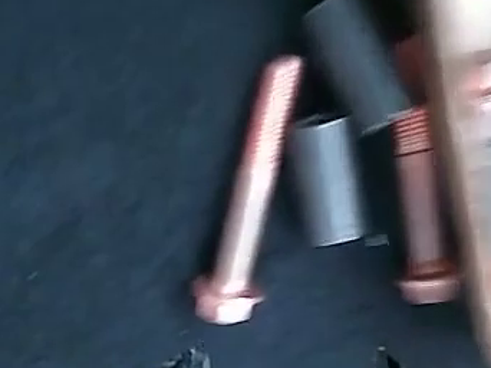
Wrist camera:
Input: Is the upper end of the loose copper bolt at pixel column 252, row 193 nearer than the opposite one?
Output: yes
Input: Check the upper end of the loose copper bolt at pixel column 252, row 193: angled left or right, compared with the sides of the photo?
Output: right
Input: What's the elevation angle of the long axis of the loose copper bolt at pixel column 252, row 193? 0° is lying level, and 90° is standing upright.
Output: 3°
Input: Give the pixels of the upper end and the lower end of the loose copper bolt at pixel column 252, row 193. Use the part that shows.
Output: column 288, row 53 and column 218, row 324
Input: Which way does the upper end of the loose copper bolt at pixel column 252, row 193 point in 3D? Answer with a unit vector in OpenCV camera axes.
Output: [0.25, -0.95, -0.17]
